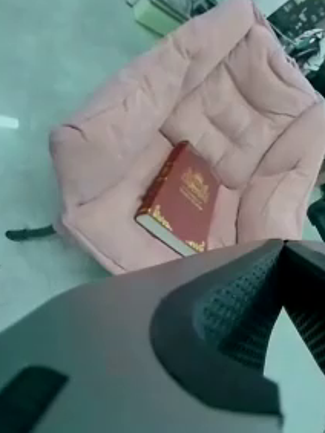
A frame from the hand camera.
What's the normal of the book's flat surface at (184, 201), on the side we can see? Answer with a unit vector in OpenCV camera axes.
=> [0.64, -0.25, -0.73]
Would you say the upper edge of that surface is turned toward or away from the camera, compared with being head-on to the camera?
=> Away.
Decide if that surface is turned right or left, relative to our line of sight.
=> Right.
